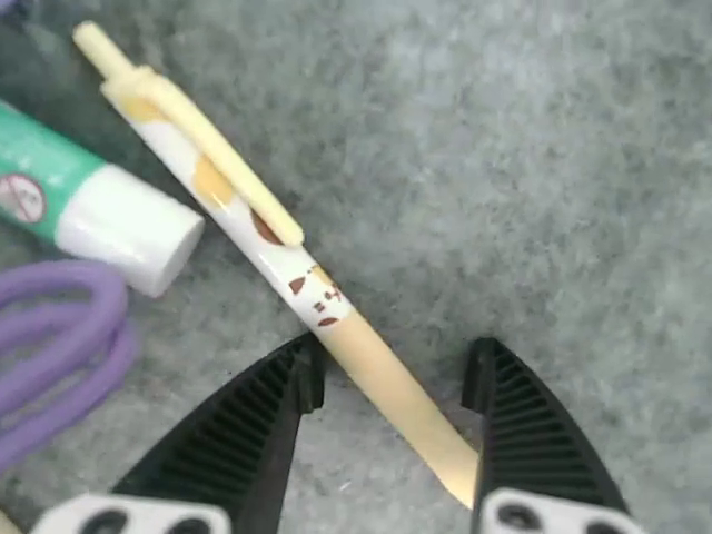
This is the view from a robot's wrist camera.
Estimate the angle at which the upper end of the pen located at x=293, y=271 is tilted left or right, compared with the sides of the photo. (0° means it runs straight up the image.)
40° left
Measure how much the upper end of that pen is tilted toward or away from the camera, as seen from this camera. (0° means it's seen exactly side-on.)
9° toward the camera
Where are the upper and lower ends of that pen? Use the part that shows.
x=83, y=21 and x=481, y=497
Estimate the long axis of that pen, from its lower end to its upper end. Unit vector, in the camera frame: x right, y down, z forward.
[-0.62, -0.77, -0.18]
